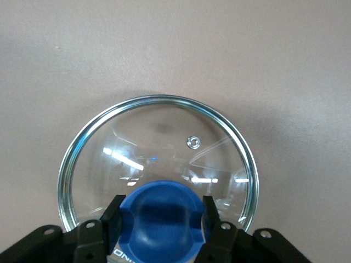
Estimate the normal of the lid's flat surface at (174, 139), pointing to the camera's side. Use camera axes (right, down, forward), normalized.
(-0.14, 0.07, -0.99)

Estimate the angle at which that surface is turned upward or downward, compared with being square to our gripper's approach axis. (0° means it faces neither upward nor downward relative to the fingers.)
0 degrees

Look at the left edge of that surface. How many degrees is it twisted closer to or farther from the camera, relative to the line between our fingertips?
farther by 7 degrees

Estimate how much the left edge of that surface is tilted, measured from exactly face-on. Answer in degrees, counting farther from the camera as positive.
8

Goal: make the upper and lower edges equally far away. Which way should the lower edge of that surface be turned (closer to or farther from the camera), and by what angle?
turn it closer to the camera by 6 degrees

